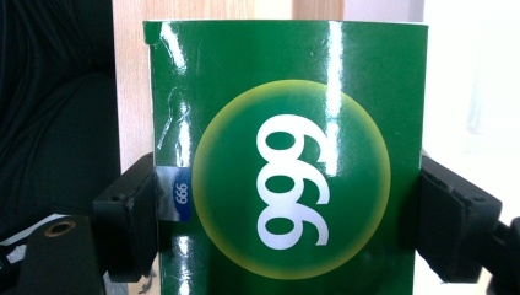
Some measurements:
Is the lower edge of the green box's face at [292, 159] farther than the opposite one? yes
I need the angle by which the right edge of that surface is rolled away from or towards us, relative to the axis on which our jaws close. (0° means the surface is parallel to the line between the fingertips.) away from us by 1 degree
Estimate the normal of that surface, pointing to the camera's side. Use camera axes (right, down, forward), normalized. x=0.03, y=0.11, z=-0.99
